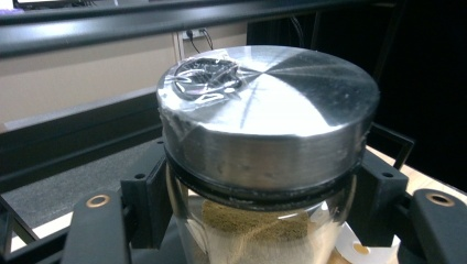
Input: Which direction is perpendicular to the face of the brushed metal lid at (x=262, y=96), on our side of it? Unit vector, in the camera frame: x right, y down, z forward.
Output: [0.00, -0.79, -0.61]
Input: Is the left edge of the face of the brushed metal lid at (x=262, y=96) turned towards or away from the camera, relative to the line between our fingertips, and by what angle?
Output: 0 deg
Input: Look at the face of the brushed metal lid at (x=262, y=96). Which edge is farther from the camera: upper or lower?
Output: The upper edge
